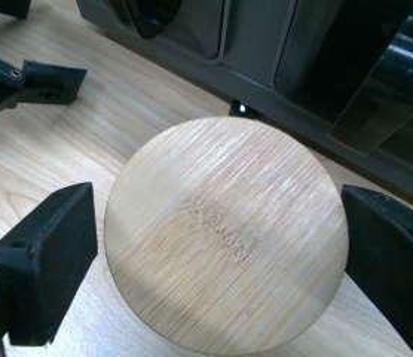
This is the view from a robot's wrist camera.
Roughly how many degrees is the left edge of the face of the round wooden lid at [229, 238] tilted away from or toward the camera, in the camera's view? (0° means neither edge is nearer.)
Toward by 6°.

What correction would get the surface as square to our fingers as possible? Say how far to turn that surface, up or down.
Turn it down by 33°.

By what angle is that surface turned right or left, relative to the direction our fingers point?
Left by 2°.

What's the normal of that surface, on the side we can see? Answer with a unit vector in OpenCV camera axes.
[0.04, -0.27, -0.96]

